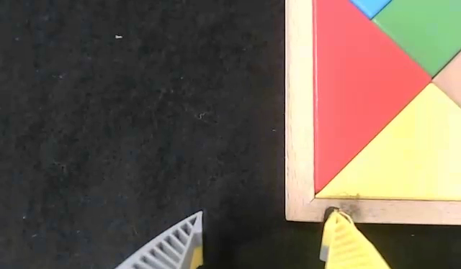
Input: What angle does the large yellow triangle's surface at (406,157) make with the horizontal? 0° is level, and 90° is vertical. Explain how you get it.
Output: Normal (right, down, forward): (0.01, -0.22, -0.98)
Up: (0.01, -0.21, -0.98)
Result: 1°.
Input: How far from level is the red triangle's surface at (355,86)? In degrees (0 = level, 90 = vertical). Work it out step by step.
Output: Normal (right, down, forward): (0.03, -0.22, -0.98)
Up: (0.01, -0.21, -0.98)
Result: 1°.
